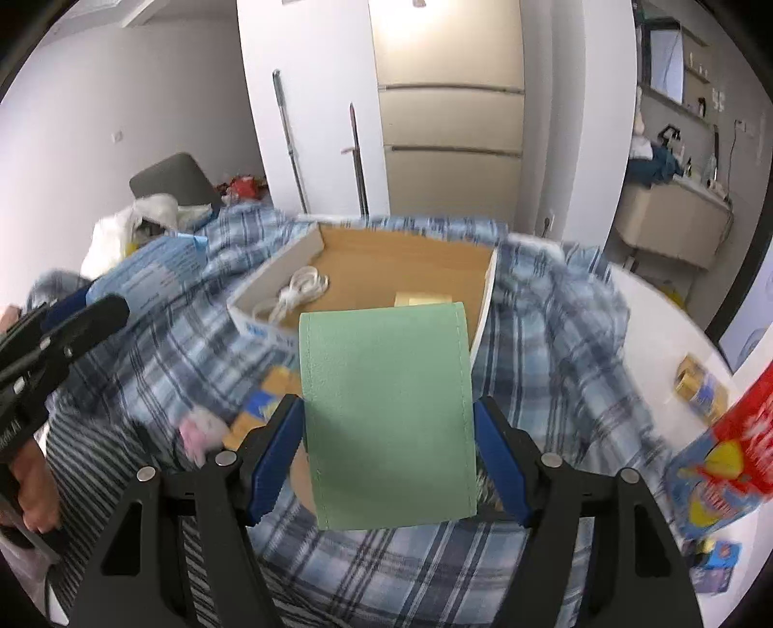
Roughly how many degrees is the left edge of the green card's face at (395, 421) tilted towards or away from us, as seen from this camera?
Towards by 3 deg
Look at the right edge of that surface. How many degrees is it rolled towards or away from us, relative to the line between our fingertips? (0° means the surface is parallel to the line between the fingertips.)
Away by 1 deg
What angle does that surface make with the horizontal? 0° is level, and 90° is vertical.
32 deg
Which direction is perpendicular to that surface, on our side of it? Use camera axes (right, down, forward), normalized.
[0.02, -0.25, -0.97]
